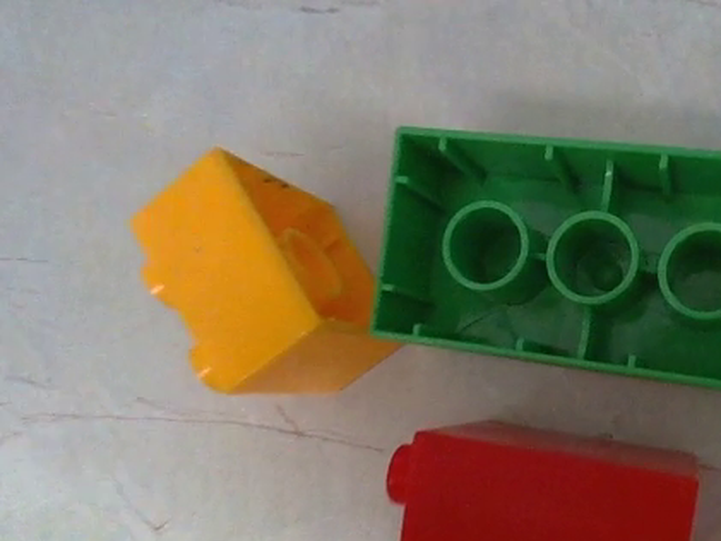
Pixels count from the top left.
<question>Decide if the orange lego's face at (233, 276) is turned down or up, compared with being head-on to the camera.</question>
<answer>Up</answer>
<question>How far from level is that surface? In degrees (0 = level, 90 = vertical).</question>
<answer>1 degree</answer>
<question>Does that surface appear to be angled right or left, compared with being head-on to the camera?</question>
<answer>Left</answer>
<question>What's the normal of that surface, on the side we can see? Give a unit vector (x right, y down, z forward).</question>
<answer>x=-0.48, y=-0.14, z=-0.86</answer>
